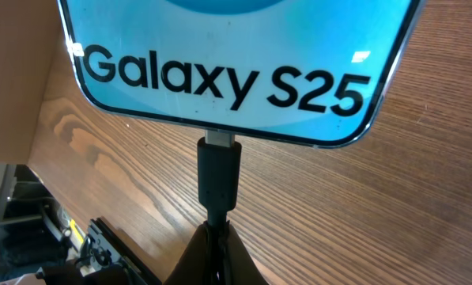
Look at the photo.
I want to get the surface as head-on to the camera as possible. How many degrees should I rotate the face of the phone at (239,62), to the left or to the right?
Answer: Turn it 7 degrees right.
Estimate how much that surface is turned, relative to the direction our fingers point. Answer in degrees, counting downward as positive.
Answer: 1
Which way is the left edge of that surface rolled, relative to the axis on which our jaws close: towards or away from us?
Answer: Away.
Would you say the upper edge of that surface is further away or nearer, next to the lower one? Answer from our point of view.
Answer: Nearer.
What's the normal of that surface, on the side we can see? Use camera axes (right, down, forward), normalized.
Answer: x=-0.14, y=0.43, z=-0.89
